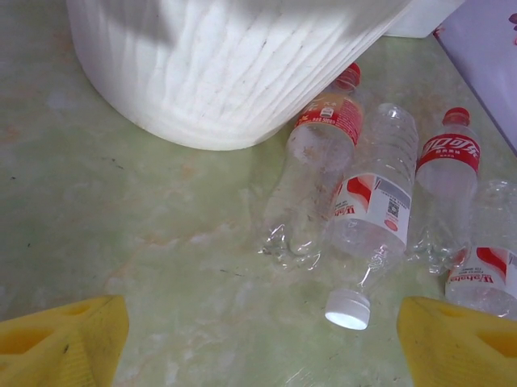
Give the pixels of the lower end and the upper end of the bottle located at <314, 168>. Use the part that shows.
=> <279, 266> and <352, 63>
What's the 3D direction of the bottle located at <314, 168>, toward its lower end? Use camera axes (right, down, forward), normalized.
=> x=-0.36, y=0.83, z=-0.44
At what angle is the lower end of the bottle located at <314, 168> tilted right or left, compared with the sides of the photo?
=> Left by 20°
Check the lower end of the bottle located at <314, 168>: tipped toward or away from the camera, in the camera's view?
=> Toward
